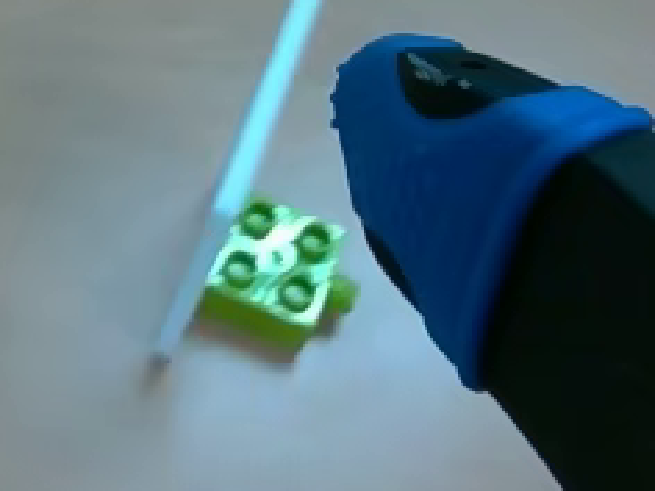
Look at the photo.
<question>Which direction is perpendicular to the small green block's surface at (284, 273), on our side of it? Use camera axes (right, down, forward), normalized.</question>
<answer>(0.21, -0.42, -0.88)</answer>
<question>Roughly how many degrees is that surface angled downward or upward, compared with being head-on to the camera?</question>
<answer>24° upward</answer>
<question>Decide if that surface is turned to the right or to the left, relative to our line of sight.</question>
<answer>to the right</answer>
